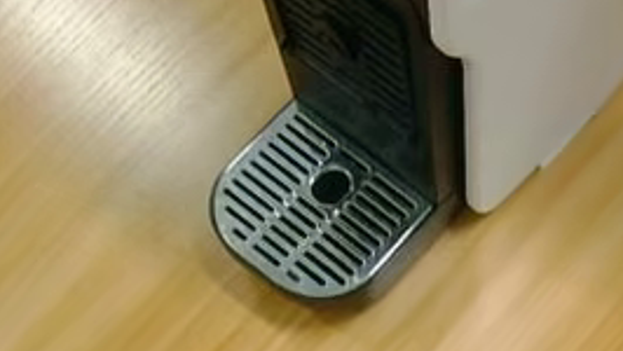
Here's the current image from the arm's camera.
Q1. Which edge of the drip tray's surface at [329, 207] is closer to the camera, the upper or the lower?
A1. lower

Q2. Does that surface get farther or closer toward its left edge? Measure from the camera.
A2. farther

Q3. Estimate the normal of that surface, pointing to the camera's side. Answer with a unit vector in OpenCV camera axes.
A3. (-0.17, -0.57, -0.80)

